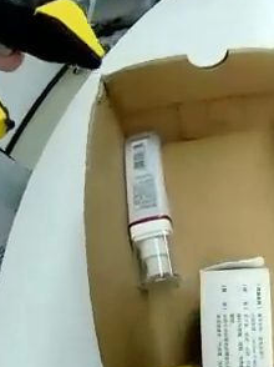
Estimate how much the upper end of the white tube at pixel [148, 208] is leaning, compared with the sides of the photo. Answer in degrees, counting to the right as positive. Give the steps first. Ends: upper [141, 134]; lower [159, 283]
Result: -7
